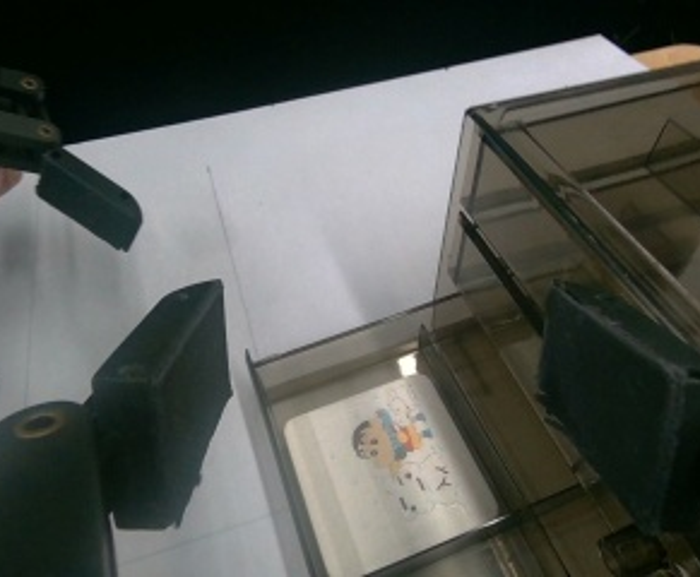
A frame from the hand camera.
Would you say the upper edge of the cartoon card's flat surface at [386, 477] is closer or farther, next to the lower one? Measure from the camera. Farther.
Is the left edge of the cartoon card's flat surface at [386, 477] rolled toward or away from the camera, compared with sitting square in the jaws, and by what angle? 3° away from the camera.
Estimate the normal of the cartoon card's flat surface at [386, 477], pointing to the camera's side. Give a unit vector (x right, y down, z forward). (-0.02, -0.60, -0.80)
